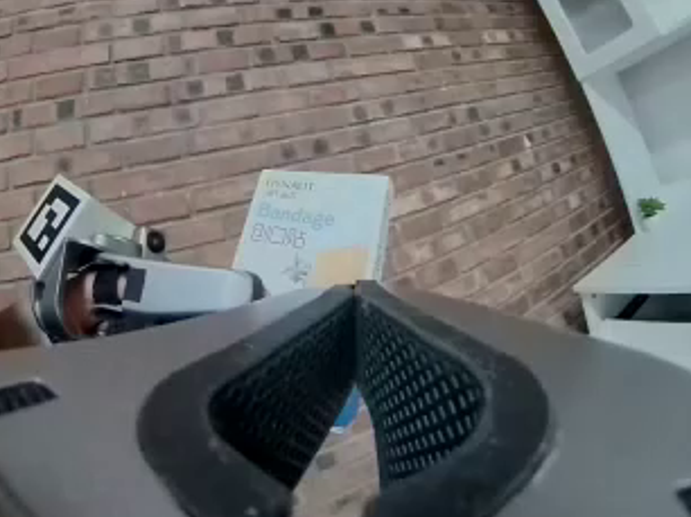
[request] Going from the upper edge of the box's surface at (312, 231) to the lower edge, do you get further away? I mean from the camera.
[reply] no
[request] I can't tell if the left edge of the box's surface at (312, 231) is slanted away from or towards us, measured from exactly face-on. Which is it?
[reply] away
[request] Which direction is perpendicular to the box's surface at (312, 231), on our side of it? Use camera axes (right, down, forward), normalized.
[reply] [-0.33, -0.19, -0.92]
